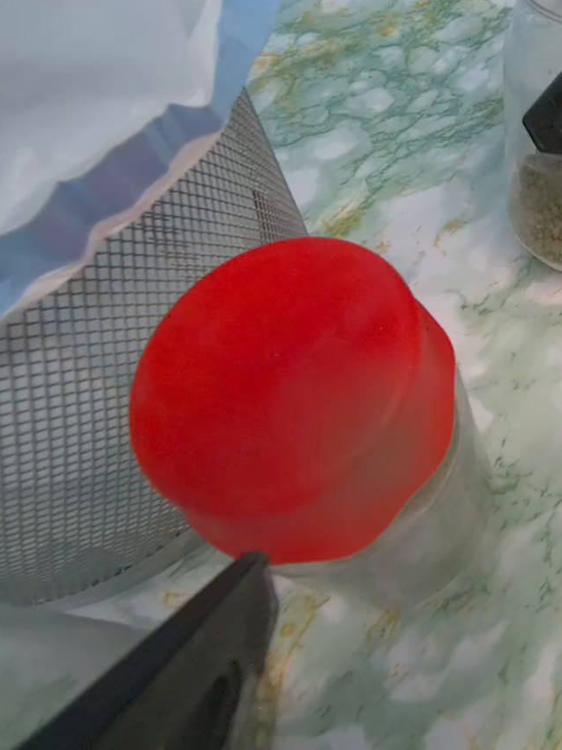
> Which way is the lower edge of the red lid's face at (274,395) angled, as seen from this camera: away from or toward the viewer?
toward the viewer
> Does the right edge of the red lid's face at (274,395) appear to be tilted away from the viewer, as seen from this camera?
no
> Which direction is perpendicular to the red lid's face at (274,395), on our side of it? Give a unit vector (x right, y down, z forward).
(-0.37, -0.38, -0.85)
